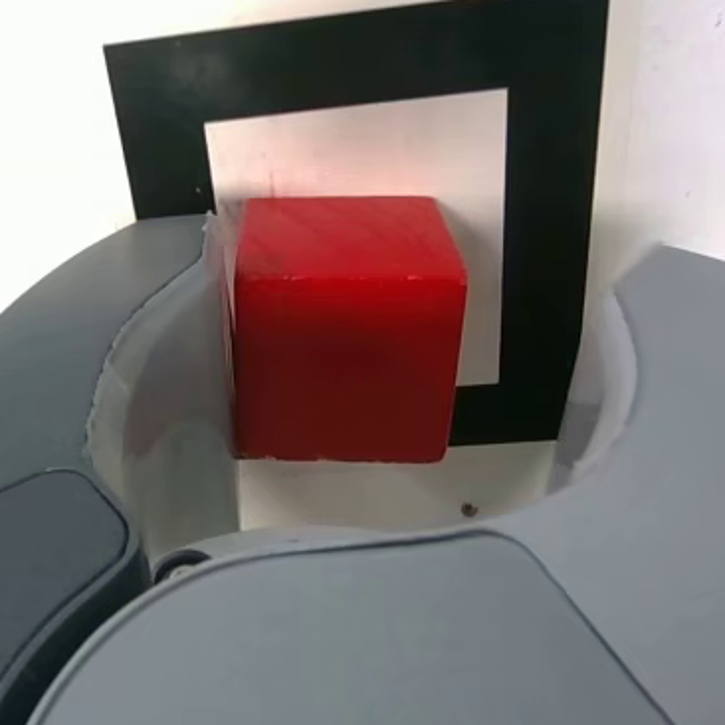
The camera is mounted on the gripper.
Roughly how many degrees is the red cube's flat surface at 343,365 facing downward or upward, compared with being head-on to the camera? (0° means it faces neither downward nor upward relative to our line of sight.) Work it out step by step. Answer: Normal (right, down, forward): (0.06, 0.46, -0.88)
Result: down by 28°
